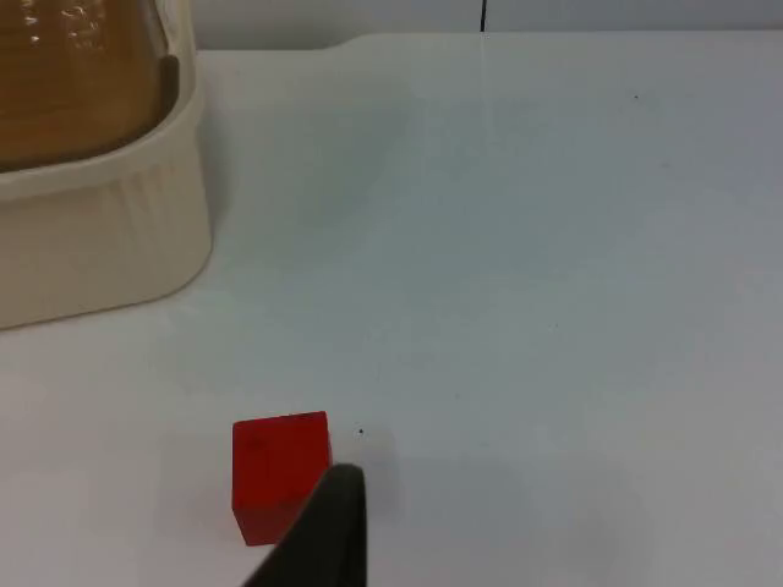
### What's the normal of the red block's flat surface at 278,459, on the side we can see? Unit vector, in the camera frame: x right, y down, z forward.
x=0.00, y=-0.68, z=-0.73

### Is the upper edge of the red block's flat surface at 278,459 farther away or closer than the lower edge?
farther away

